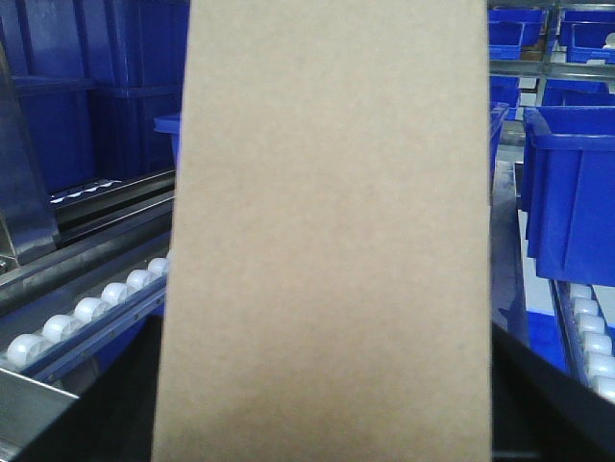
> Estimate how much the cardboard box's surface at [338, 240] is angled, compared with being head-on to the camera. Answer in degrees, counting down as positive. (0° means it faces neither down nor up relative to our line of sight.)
-1
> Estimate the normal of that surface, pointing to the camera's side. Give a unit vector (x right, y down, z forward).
x=-0.04, y=-0.03, z=-1.00
